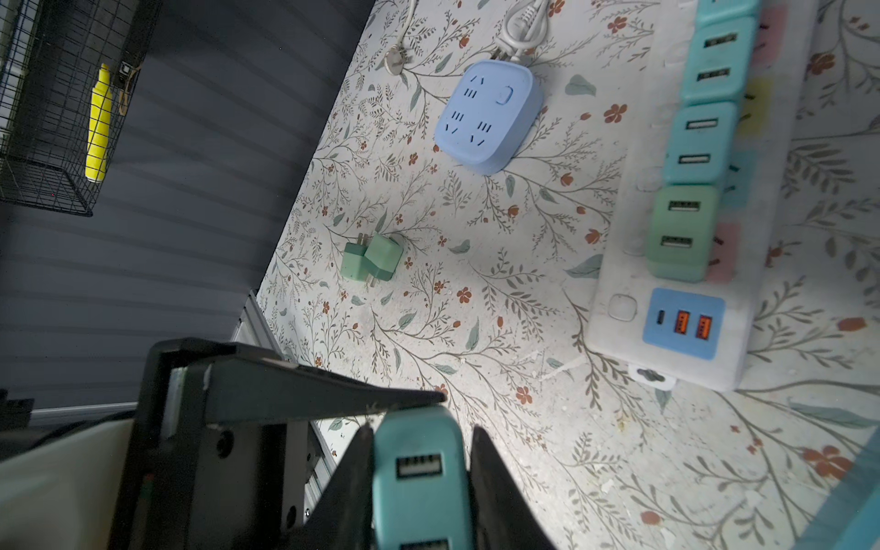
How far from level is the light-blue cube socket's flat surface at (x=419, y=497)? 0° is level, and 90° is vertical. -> 45 degrees
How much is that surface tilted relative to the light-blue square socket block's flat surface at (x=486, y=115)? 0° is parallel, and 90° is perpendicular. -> 44 degrees
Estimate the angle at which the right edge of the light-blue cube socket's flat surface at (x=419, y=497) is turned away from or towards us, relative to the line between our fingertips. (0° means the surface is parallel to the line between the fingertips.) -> away from us by 4 degrees
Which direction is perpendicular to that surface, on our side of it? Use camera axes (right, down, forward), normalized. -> (0.13, -0.31, -0.94)
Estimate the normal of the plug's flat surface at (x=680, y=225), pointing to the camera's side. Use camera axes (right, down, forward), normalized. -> (-0.62, -0.17, -0.77)
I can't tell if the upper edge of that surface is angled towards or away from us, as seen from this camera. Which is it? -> away from us
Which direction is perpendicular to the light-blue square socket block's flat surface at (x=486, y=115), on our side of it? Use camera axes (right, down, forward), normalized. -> (-0.60, -0.18, -0.78)
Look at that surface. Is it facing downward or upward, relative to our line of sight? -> upward
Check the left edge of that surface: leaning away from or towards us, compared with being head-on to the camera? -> away from us
